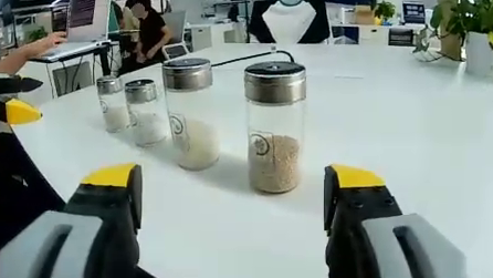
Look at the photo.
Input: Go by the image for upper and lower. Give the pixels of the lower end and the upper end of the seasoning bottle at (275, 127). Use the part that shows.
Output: (273, 192) and (275, 61)
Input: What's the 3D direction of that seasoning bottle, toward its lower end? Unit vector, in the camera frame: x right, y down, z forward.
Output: (0.03, 0.86, 0.52)
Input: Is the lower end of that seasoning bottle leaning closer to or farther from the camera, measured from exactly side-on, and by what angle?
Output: 31° farther from the camera
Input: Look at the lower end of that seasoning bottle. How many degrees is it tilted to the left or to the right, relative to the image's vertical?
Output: 1° to the left
